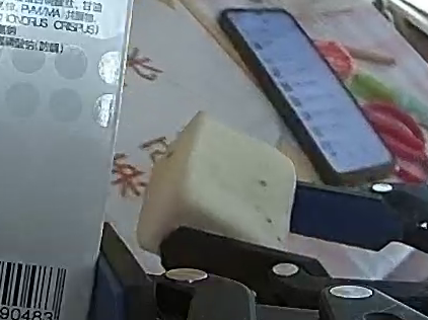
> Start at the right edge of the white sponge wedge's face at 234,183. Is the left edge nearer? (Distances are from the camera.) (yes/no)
Yes
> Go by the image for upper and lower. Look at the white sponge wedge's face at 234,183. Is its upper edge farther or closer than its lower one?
Farther
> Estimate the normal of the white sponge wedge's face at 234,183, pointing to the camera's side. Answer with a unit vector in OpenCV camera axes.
x=0.51, y=-0.65, z=-0.56
